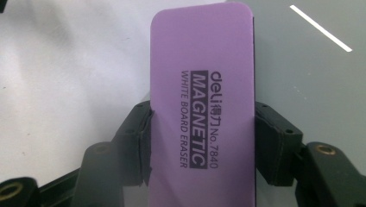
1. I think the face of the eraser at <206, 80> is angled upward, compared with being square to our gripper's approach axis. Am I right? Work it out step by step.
Normal (right, down, forward): [-0.17, -0.15, -0.97]
Fingers: [-0.01, -0.31, 0.95]
Result: yes
